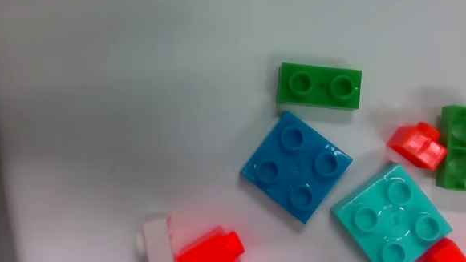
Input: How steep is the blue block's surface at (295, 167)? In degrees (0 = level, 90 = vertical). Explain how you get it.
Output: Normal (right, down, forward): x=-0.03, y=0.02, z=-1.00
Up: x=0.00, y=0.00, z=-1.00
Result: 2 degrees
